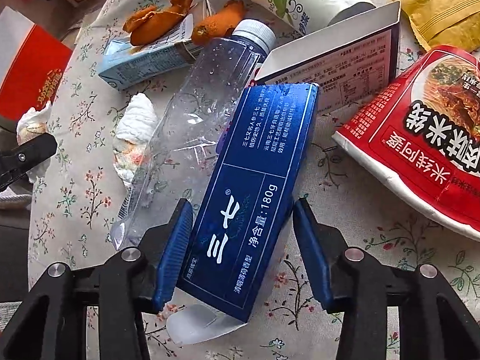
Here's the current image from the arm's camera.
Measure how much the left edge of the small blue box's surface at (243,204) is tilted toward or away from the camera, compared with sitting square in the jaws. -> 22° away from the camera.
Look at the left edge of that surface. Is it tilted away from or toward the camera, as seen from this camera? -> Away from the camera.
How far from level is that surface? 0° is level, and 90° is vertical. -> 6°.
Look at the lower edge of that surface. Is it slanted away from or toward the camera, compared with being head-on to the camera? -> Toward the camera.
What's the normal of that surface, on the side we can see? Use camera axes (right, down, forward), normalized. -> x=-0.39, y=-0.24, z=-0.89
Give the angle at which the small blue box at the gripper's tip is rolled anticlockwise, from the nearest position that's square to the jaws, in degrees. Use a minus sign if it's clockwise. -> -20
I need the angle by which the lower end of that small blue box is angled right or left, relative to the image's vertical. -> 18° left.
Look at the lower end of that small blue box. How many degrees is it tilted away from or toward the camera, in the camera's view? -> 6° toward the camera.
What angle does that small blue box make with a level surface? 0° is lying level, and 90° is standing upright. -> 4°.
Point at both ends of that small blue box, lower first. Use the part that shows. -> (208,311) and (283,74)
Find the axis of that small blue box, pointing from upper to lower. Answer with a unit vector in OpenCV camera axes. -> x=-0.30, y=0.94, z=-0.12
